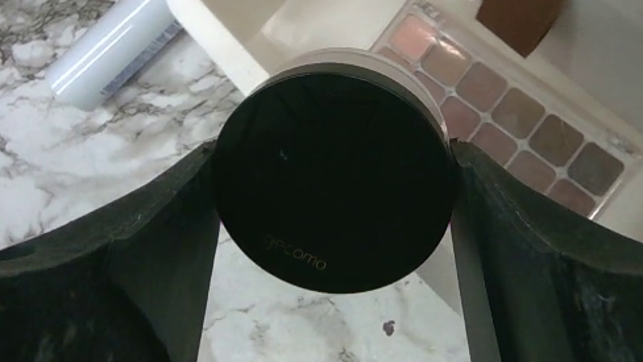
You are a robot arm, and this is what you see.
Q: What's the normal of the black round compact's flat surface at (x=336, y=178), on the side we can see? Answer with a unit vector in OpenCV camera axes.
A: [-0.18, 0.39, -0.90]
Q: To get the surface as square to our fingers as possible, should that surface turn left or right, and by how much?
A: Turn it right by 7 degrees.
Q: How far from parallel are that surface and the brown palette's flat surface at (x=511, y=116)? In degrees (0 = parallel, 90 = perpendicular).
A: 24 degrees.
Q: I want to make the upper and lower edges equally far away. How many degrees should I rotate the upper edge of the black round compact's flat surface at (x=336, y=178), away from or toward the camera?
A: Turn it away from the camera by 23 degrees.
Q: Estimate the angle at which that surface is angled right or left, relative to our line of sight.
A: Left by 10 degrees.
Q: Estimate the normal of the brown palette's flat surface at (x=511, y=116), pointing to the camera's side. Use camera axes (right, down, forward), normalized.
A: [-0.30, 0.00, -0.95]
